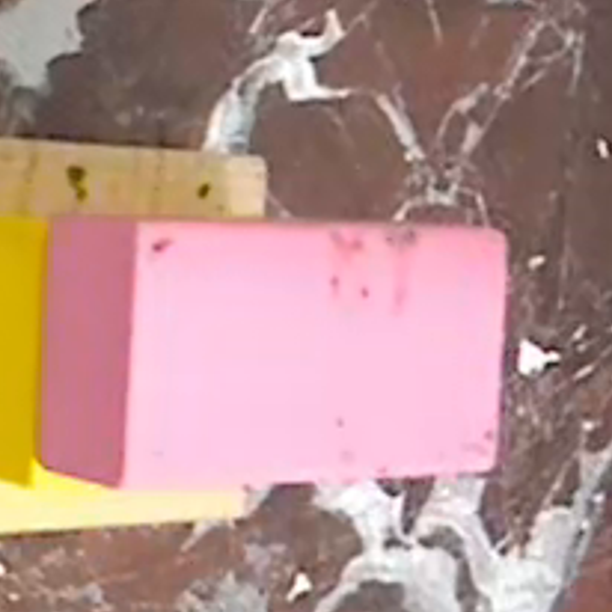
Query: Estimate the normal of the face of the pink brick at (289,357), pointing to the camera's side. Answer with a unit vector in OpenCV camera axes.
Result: [0.74, 0.10, -0.67]
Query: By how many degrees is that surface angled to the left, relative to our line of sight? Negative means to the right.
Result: -47
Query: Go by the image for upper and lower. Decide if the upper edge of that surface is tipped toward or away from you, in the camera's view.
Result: Toward.
